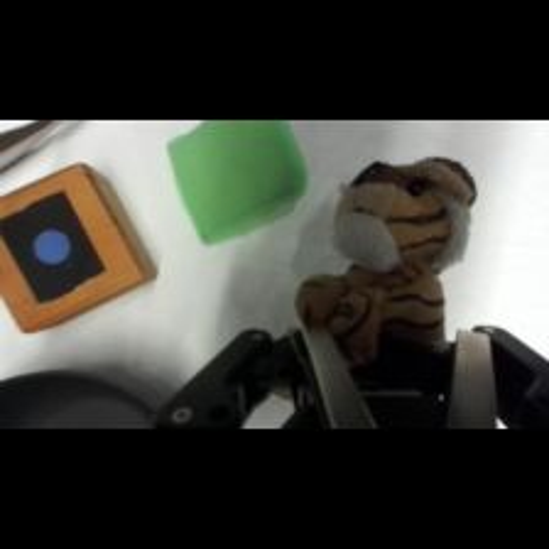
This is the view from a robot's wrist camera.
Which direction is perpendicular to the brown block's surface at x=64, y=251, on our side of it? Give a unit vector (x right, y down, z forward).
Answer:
[0.11, 0.00, -0.99]
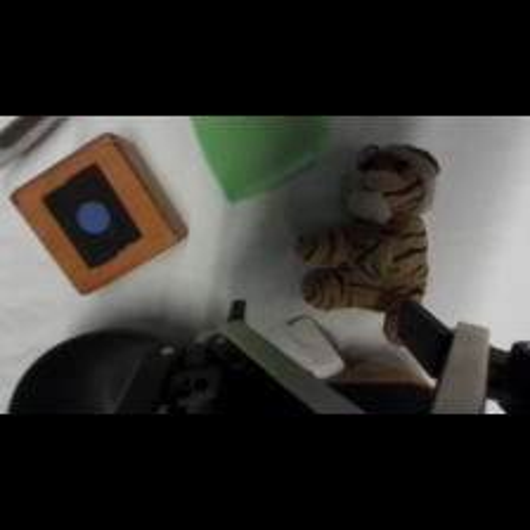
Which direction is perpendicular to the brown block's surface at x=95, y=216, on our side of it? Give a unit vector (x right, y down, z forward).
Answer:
[0.03, 0.19, -0.98]
